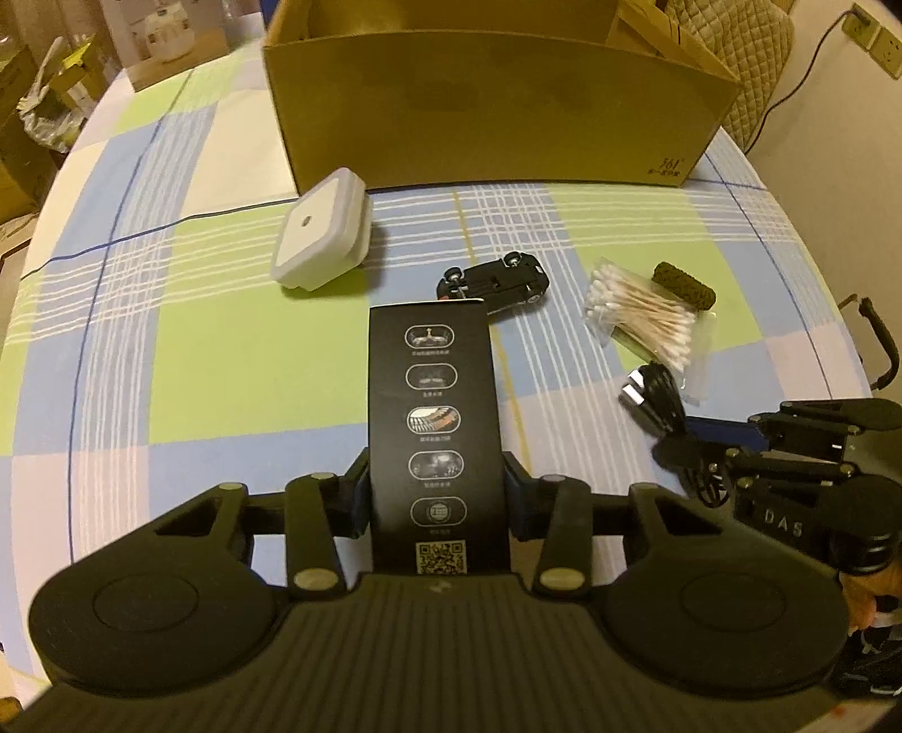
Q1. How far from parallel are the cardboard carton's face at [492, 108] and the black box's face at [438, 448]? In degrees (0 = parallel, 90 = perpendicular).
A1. 89°

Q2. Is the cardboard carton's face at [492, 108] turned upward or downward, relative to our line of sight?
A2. downward

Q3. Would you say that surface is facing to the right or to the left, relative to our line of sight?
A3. to the right

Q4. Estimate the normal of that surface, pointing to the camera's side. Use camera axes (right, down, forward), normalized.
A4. x=0.18, y=0.93, z=-0.32

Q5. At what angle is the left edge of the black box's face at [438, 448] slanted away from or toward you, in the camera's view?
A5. 1° toward me

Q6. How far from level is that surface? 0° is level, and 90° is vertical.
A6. 4°

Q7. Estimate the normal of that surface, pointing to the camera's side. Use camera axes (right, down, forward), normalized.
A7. x=0.04, y=-0.32, z=-0.95

